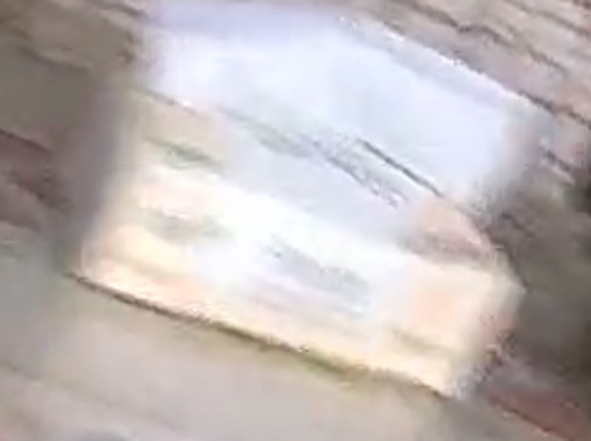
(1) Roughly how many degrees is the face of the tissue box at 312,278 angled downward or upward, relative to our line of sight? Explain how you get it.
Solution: Normal (right, down, forward): (0.20, 0.39, -0.90)
Result: downward by 26°
